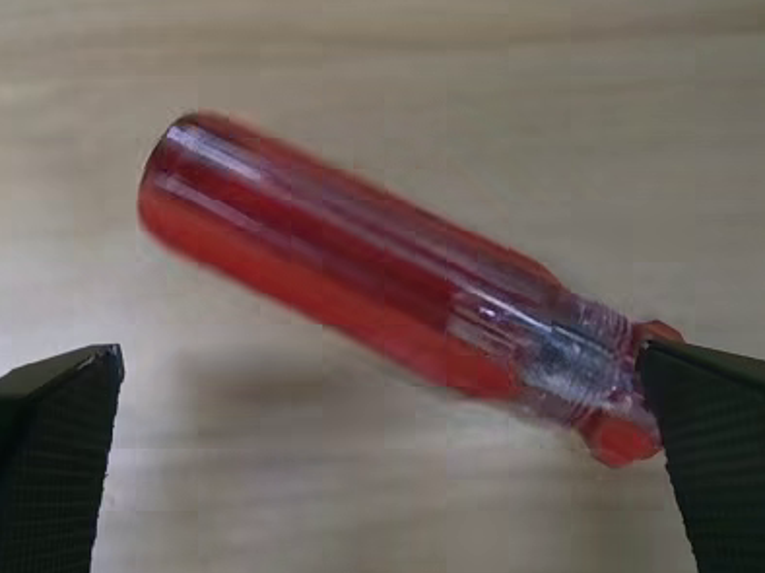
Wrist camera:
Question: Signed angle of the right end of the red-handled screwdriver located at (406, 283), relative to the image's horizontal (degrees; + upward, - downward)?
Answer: -27

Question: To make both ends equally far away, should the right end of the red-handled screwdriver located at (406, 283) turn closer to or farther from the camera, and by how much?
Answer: turn it 4 degrees farther from the camera

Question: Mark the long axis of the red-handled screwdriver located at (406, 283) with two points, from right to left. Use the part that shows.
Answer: (674, 418) and (152, 155)

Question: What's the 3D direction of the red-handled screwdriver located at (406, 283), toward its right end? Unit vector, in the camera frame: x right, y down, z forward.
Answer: x=0.89, y=0.45, z=-0.09

